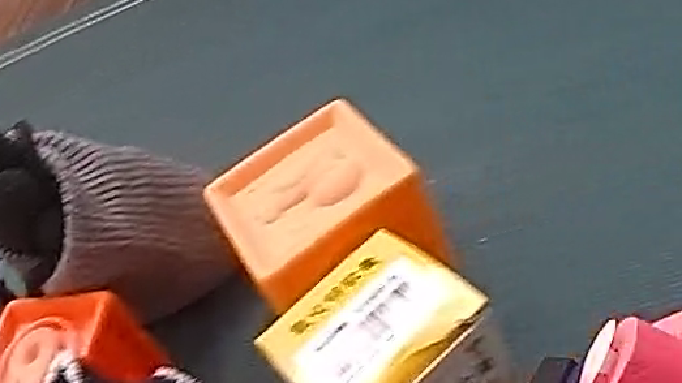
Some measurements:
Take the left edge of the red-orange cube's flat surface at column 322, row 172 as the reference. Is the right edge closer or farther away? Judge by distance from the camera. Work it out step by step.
Normal (right, down, forward): (-0.40, -0.71, -0.58)
Result: closer

